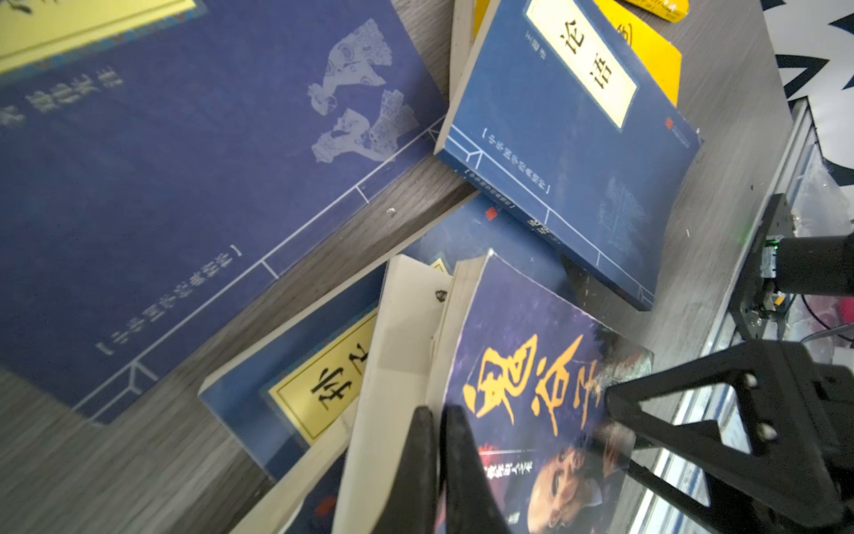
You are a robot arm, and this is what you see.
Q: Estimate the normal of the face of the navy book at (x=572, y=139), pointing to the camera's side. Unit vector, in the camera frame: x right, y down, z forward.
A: (0.45, 0.03, -0.89)
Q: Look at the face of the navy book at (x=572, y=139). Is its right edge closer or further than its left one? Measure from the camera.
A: further
